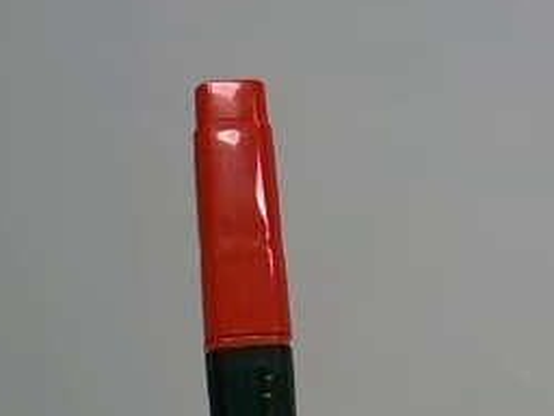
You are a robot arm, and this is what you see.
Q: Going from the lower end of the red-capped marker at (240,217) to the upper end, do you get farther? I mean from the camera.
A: yes
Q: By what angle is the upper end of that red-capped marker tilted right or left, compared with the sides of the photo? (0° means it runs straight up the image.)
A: left by 4°
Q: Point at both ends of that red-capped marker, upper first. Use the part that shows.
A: (231,79) and (248,347)
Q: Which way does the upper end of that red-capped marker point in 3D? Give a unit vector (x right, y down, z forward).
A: [-0.08, -0.88, 0.48]
